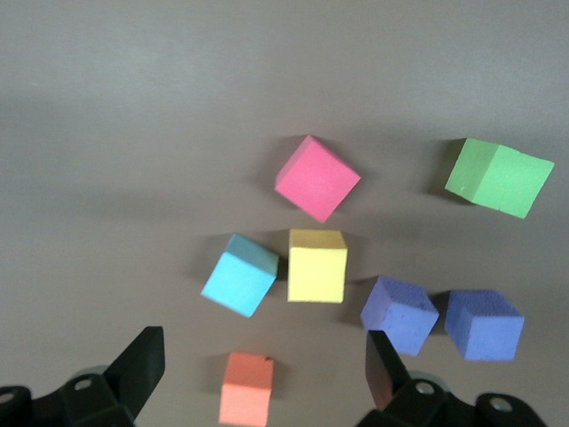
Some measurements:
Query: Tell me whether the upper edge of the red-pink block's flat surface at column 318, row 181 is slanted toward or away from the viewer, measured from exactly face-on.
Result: toward
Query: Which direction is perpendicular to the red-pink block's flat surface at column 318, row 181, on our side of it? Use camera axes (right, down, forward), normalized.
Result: [0.00, 0.31, -0.95]
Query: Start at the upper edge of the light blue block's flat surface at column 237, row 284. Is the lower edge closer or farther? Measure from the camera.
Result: farther
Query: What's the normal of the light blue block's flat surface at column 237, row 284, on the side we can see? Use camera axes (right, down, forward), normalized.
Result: [-0.03, 0.25, -0.97]
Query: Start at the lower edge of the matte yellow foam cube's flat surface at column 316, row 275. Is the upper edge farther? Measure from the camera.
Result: no
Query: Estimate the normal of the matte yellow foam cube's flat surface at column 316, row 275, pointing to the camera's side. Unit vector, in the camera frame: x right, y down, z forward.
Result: [0.01, 0.31, -0.95]
